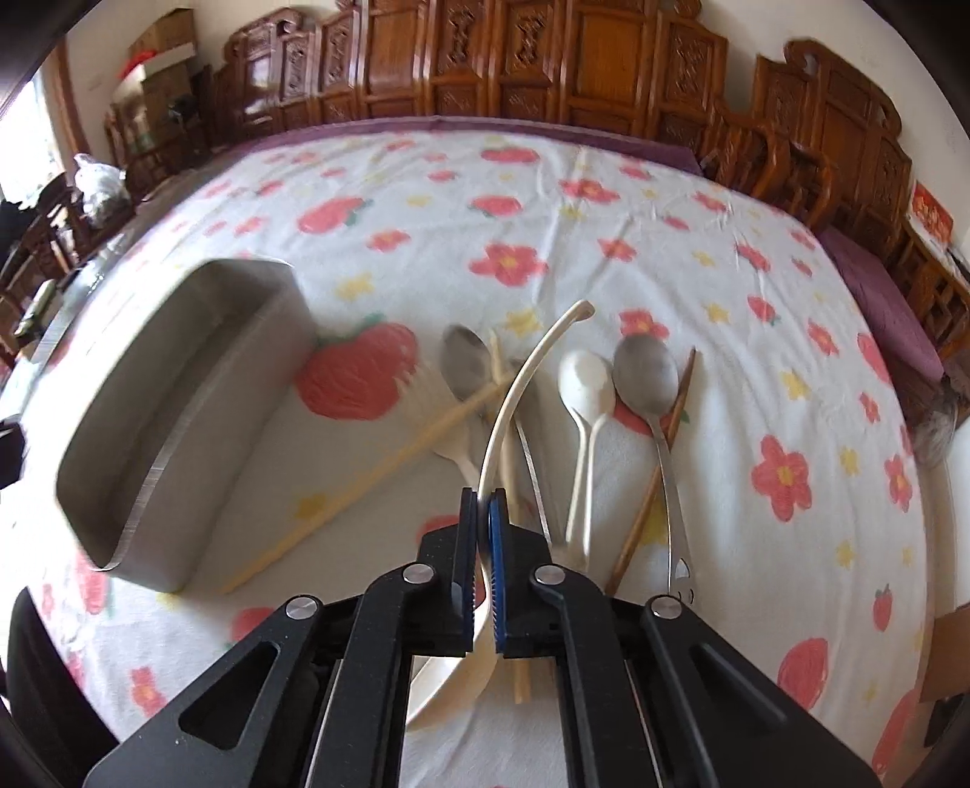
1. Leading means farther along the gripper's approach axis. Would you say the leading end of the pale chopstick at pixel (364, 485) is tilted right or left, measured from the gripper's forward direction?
right
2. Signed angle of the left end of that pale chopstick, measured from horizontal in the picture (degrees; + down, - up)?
37
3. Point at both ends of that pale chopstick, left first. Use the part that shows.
(222, 593) and (511, 375)
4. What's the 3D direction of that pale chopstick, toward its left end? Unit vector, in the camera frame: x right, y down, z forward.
x=-0.74, y=0.55, z=-0.38
